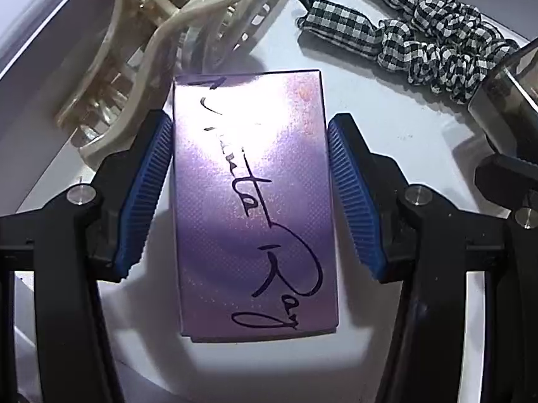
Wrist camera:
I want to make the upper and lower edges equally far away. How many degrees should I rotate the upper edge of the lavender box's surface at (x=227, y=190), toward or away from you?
Turn it away from me by 2°.
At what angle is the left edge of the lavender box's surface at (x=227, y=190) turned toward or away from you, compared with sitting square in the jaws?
Away by 4°.
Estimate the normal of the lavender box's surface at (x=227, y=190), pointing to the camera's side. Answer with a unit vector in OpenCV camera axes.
(0.00, 0.06, -1.00)
